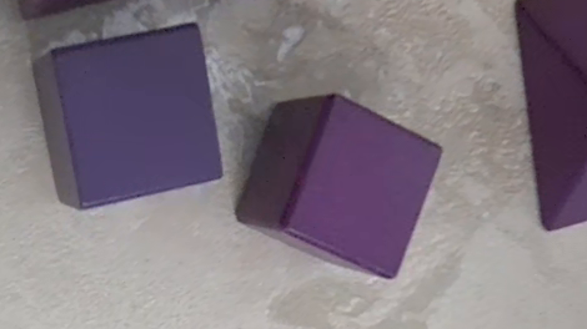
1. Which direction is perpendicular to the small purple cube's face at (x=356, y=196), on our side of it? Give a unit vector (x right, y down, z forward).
(0.40, 0.04, -0.91)
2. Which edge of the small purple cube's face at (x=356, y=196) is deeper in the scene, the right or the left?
Right
